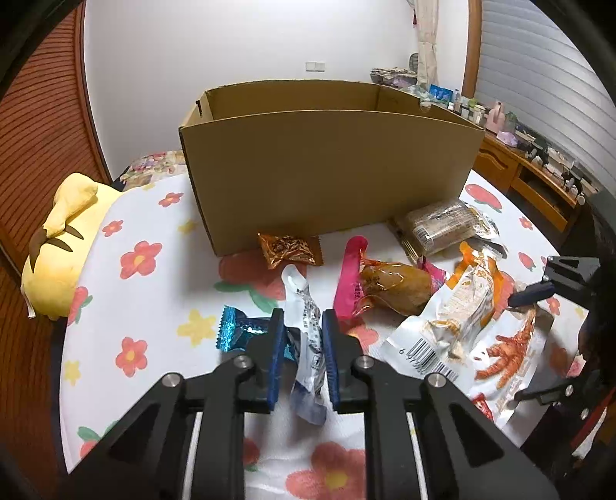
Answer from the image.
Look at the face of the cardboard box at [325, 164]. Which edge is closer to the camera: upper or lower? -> Upper
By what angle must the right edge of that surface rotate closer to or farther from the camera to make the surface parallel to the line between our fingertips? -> Turn it closer to the camera by 18°
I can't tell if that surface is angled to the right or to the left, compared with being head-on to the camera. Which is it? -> Right
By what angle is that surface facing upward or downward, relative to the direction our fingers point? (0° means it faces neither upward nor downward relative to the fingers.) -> Down by 35°
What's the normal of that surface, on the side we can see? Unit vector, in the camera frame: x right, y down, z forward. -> [0.31, 0.72, -0.62]
